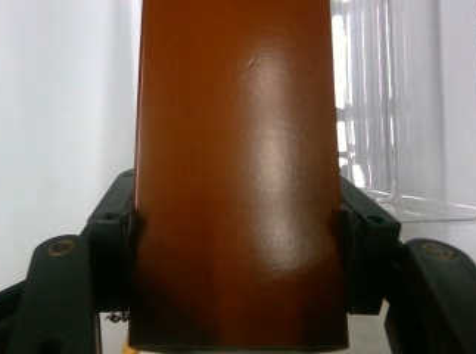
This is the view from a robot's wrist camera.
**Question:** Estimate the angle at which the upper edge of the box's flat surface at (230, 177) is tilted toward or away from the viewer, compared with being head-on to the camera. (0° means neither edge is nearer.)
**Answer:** away from the viewer by 5°

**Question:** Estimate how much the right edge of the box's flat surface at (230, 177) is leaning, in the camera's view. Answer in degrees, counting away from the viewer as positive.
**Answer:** 4

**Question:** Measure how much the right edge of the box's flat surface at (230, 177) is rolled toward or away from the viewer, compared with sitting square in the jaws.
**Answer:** toward the viewer by 3°

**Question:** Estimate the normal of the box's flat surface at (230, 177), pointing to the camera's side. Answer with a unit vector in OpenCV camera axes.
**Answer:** x=0.09, y=-0.09, z=-0.99

